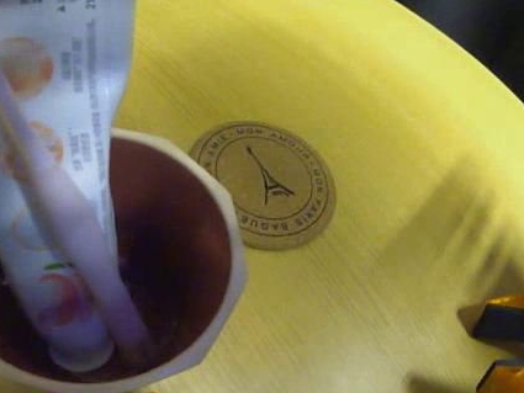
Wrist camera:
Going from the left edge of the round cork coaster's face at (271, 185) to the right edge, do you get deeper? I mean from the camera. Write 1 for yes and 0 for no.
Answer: 1
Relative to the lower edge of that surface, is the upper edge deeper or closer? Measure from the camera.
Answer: deeper
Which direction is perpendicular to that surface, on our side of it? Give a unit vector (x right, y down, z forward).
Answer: [0.33, -0.48, -0.81]
